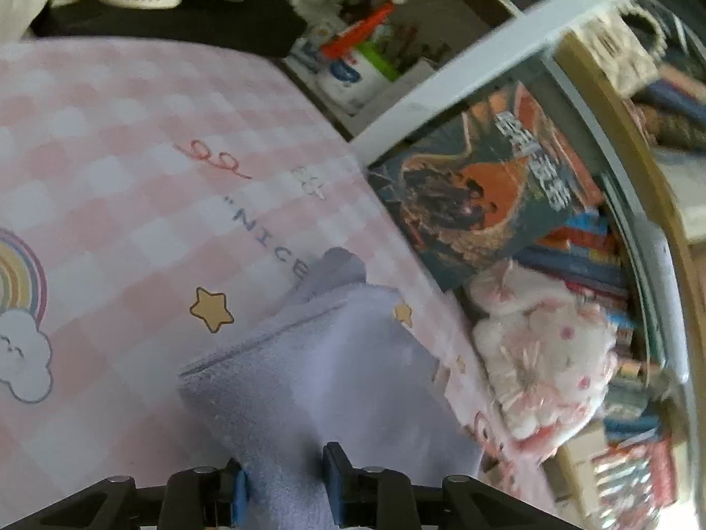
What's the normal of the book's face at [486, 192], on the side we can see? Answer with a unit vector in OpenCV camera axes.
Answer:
x=-0.29, y=-0.02, z=-0.96
